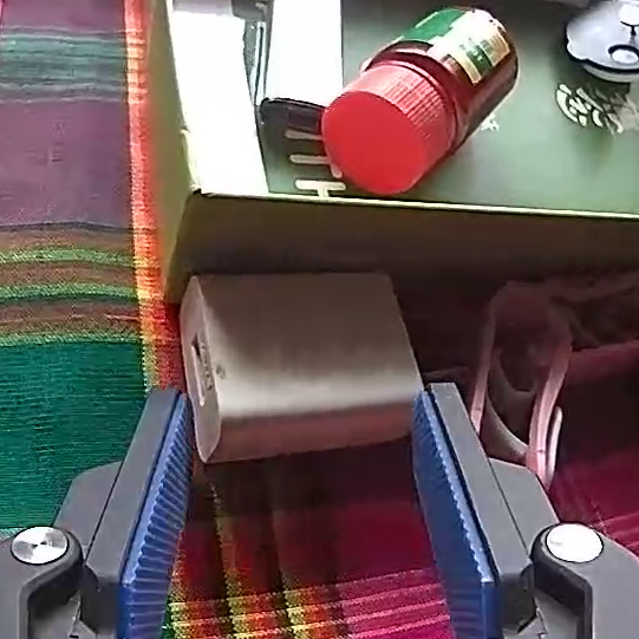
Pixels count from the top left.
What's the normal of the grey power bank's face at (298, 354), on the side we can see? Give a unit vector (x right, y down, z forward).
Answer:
[0.32, -0.48, -0.82]
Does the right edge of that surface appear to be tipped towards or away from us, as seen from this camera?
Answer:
away
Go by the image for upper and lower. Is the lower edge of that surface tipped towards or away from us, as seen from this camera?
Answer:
towards
